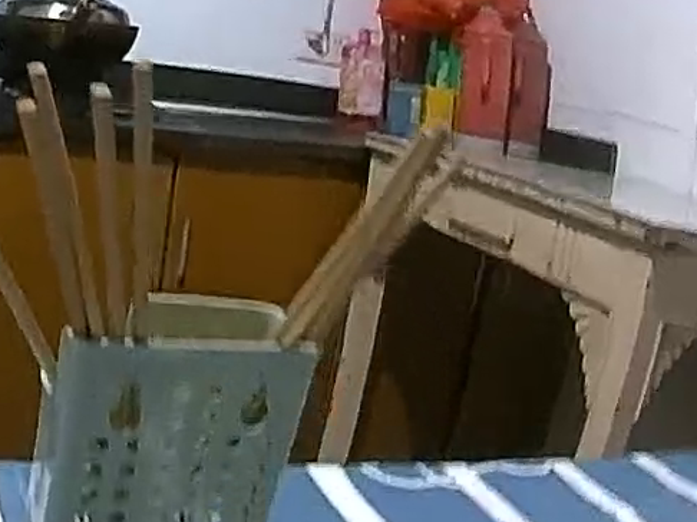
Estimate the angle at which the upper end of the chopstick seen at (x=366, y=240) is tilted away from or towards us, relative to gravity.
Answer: 5° towards.
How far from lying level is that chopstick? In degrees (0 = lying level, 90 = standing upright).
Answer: 62°.
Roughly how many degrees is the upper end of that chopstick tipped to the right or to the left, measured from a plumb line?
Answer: 28° right.
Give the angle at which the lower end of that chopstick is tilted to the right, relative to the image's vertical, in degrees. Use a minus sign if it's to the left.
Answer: -38
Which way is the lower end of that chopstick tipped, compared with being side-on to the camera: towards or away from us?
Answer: Away.
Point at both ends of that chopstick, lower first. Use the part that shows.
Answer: (x=281, y=347) and (x=447, y=131)
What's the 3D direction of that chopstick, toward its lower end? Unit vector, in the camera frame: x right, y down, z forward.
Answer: (-0.62, 0.74, 0.24)
